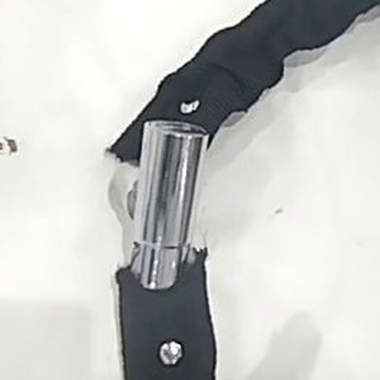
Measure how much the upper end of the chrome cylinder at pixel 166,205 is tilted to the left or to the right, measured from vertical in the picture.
5° to the right.
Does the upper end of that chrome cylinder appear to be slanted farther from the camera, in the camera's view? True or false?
False.
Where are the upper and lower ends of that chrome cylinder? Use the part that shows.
173,121 and 159,290
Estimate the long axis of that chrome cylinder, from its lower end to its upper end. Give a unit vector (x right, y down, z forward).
x=0.09, y=-0.97, z=-0.24
